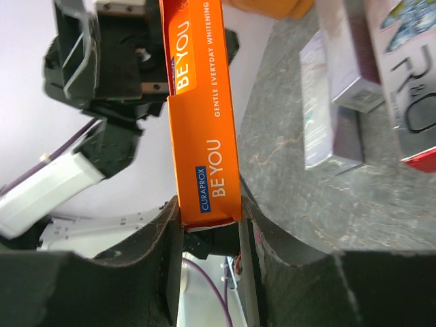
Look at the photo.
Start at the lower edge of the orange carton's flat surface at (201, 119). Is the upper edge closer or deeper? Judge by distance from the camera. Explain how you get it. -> Normal (right, down, forward): [0.11, -0.08, -0.99]
Result: Deeper
